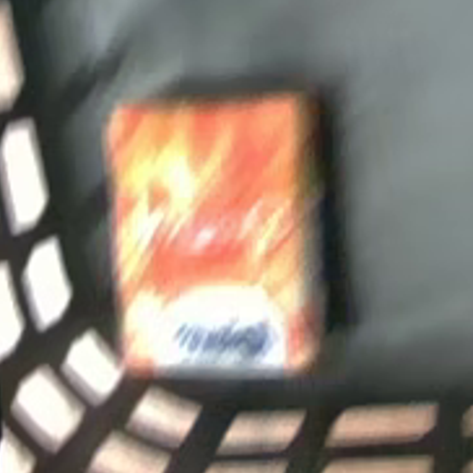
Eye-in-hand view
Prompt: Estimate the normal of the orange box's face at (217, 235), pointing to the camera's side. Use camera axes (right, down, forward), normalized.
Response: (-0.28, 0.24, -0.93)

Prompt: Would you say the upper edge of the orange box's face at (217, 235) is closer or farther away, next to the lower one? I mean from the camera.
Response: closer

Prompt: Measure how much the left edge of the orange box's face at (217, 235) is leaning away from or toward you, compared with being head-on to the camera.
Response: away by 18 deg

